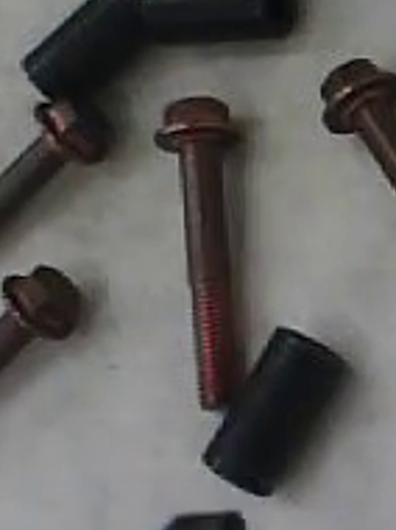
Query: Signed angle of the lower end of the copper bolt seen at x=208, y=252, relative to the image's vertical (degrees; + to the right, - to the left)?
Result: 5
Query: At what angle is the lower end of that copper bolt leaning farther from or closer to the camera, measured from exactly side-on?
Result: 14° closer to the camera
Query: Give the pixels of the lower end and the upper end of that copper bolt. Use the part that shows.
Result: x=222, y=408 and x=194, y=98
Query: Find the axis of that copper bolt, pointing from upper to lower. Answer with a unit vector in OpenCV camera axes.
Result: (0.09, 0.97, -0.23)
